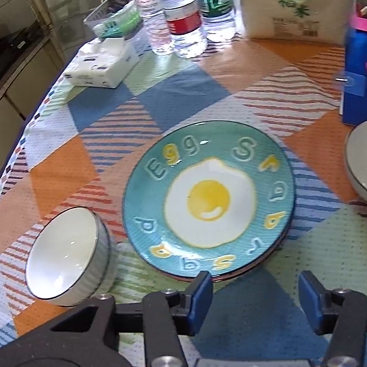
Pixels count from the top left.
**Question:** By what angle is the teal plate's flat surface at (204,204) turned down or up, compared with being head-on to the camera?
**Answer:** up by 27 degrees

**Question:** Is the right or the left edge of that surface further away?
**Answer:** left

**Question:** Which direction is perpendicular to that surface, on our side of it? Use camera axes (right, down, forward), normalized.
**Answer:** (-0.29, -0.49, -0.82)

